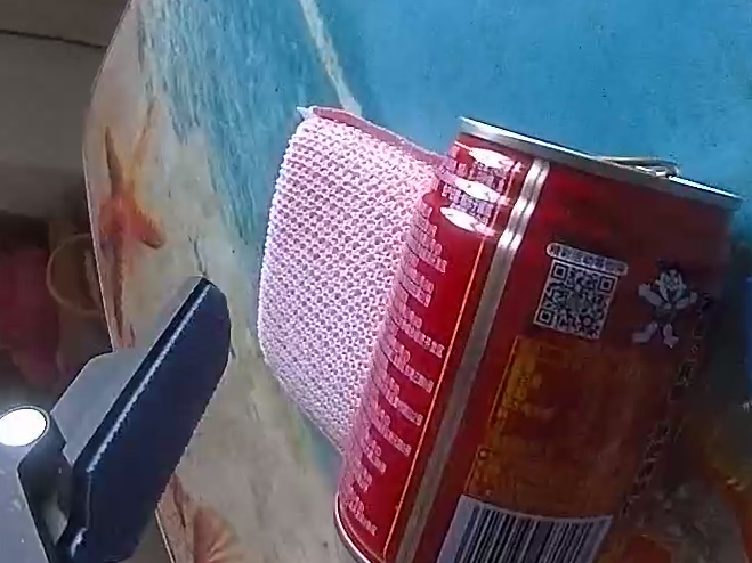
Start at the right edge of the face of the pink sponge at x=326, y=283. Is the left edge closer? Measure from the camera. no
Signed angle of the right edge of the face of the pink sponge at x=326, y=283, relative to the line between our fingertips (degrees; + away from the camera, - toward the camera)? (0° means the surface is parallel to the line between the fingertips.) -43
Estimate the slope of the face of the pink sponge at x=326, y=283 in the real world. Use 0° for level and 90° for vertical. 1 degree
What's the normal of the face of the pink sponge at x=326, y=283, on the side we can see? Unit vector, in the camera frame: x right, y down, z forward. (-0.78, 0.06, -0.62)
